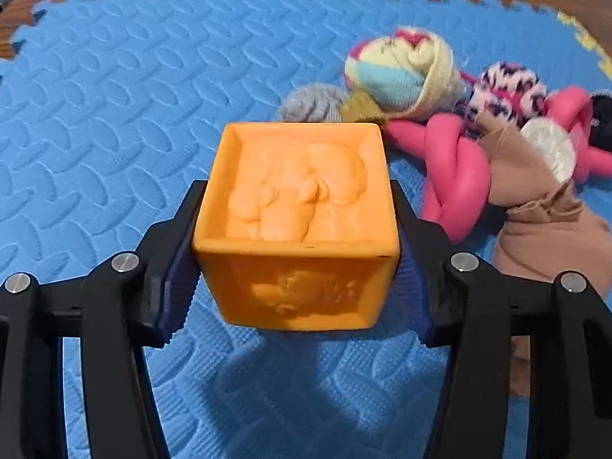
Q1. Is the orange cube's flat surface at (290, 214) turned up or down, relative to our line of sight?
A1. up

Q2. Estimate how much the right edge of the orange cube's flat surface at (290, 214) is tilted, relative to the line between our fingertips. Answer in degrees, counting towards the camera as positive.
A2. 5

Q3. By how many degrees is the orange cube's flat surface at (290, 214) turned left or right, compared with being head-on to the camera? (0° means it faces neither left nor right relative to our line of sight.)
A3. left by 5 deg

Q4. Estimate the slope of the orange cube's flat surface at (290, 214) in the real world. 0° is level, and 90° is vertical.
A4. 11 deg

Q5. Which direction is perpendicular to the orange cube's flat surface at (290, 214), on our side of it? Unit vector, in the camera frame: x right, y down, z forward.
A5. x=-0.05, y=-0.56, z=-0.83

